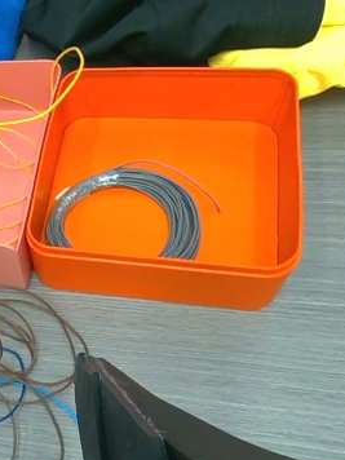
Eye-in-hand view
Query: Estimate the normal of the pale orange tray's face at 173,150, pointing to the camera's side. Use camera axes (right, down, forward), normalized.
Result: x=0.10, y=-0.55, z=-0.83
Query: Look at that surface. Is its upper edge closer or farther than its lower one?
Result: Farther.
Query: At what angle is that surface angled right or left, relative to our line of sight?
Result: 7° right.
